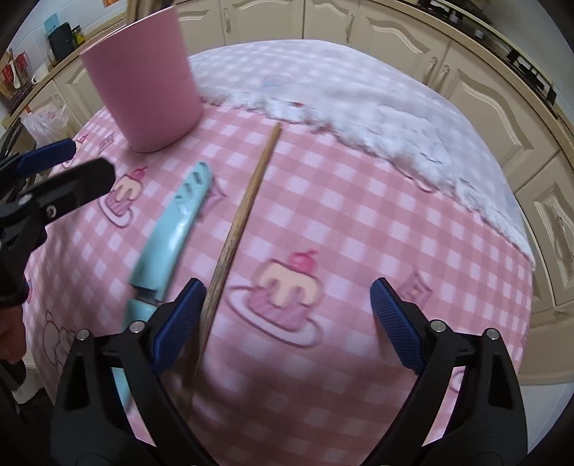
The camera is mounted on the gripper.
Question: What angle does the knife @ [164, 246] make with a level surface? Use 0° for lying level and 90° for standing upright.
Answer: 1°

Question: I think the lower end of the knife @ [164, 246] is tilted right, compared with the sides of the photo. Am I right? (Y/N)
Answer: N

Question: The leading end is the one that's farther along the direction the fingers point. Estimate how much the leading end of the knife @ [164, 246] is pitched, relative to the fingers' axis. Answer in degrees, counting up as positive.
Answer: 50

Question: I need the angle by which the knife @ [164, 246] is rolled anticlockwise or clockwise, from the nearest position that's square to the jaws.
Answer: 21° clockwise

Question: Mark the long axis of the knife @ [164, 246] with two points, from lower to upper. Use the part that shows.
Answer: [134, 333] and [207, 163]

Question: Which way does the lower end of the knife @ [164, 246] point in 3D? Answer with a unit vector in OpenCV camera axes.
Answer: x=-0.28, y=0.89, z=-0.35

